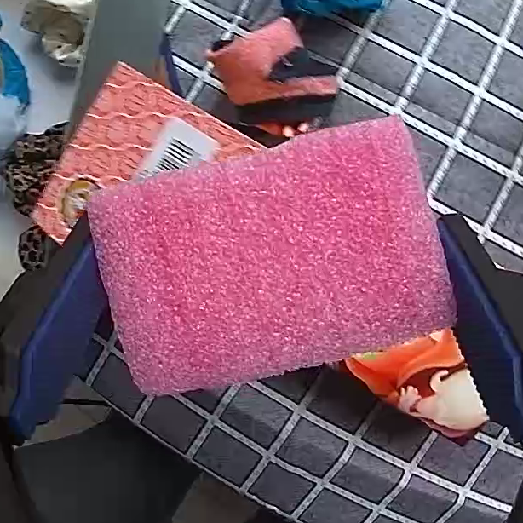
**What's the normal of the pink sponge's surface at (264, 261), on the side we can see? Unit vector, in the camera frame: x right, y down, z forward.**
[-0.07, 0.08, -0.99]

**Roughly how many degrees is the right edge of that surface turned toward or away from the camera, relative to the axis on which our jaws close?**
Toward by 3 degrees

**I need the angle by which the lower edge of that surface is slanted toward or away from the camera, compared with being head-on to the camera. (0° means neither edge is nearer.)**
Away by 5 degrees

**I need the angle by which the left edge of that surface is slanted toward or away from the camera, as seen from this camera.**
Away by 4 degrees

